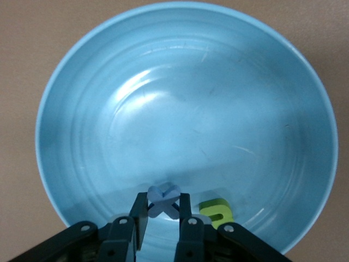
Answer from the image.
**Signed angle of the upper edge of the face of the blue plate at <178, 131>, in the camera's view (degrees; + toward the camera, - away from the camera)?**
15

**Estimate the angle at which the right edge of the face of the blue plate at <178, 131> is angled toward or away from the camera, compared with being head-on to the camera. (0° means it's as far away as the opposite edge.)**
toward by 4°

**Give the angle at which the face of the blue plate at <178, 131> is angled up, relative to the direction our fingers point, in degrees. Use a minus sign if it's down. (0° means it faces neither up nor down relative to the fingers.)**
-10

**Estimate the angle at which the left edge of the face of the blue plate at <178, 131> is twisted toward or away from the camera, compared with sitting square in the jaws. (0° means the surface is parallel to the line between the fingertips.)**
away by 5°

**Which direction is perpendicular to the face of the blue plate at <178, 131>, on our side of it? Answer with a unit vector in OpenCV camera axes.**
x=-0.09, y=0.25, z=-0.96

